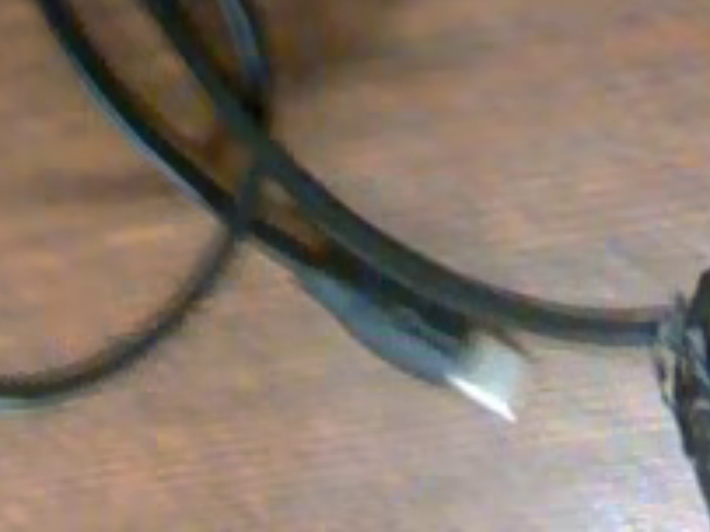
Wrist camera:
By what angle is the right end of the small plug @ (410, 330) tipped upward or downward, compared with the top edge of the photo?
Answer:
28° down
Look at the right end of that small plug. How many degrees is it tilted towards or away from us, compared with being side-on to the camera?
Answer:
16° away
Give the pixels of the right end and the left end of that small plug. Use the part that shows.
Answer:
(525, 392) and (303, 273)
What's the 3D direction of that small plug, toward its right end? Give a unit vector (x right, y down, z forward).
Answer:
[0.87, 0.44, 0.22]
